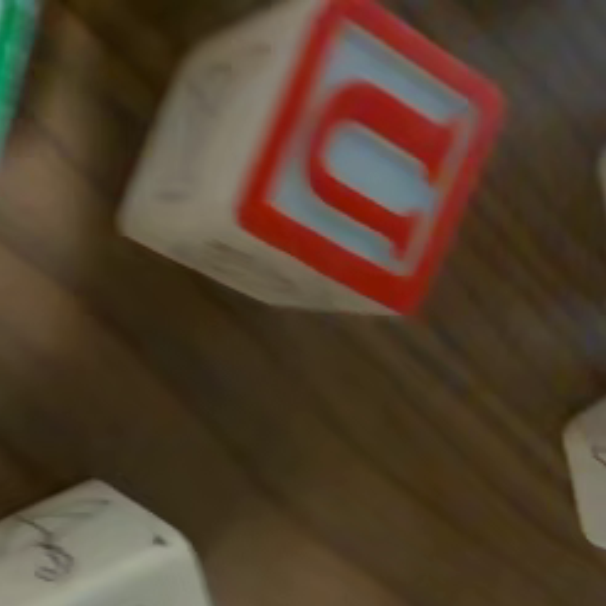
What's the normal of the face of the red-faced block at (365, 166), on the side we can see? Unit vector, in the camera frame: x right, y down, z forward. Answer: (0.60, 0.06, -0.80)
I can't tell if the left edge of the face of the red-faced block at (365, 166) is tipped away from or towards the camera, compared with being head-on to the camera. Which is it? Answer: towards the camera
